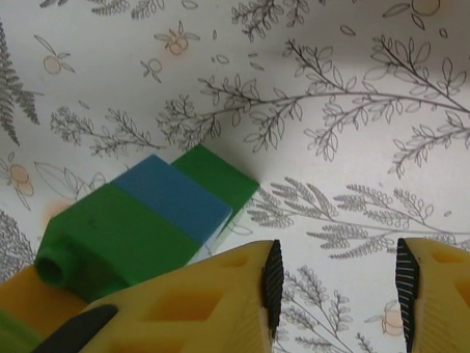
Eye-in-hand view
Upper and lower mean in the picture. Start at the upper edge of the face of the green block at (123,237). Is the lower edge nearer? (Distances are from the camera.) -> Yes
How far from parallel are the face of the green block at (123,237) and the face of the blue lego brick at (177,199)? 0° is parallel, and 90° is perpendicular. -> 3°
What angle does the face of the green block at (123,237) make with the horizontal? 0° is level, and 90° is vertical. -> 77°
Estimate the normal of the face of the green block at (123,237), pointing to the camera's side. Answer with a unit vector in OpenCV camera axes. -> (0.20, -0.63, -0.75)
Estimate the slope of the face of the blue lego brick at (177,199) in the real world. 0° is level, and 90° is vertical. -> 79°
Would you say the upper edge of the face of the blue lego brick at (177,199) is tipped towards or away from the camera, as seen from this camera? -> Away from the camera
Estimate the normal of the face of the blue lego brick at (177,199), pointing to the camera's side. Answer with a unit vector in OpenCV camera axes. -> (0.25, -0.63, -0.74)
